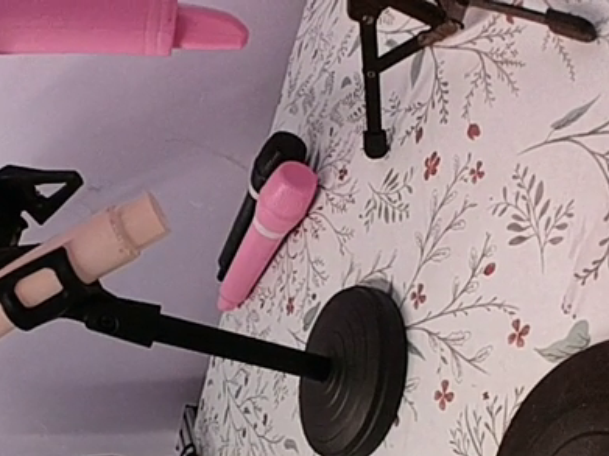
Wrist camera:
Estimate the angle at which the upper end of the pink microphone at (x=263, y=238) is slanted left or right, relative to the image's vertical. 29° right
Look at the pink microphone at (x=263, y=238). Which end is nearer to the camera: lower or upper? upper
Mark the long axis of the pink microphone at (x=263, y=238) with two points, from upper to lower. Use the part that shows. (x=305, y=164) and (x=222, y=311)
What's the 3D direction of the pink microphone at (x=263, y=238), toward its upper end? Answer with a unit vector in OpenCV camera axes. [0.38, -0.58, -0.72]
